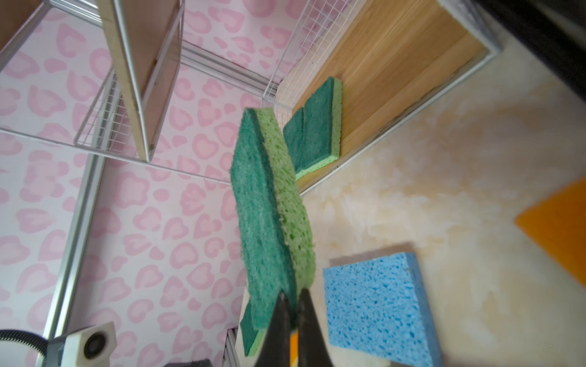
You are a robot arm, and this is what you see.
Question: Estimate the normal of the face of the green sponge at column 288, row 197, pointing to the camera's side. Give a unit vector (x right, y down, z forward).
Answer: [0.31, -0.53, -0.79]

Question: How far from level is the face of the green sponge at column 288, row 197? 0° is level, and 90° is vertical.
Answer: 80 degrees

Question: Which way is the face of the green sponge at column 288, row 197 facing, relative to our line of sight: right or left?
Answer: right

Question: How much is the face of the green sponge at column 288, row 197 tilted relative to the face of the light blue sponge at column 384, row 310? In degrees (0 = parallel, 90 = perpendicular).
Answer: 80 degrees

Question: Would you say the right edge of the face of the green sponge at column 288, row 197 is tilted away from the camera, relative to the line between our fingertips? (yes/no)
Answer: yes

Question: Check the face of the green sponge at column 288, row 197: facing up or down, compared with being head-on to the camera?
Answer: up

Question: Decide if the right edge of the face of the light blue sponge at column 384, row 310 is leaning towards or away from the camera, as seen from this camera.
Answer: towards

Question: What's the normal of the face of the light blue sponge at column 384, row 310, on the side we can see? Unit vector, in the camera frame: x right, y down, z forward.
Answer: [-0.88, -0.18, -0.44]

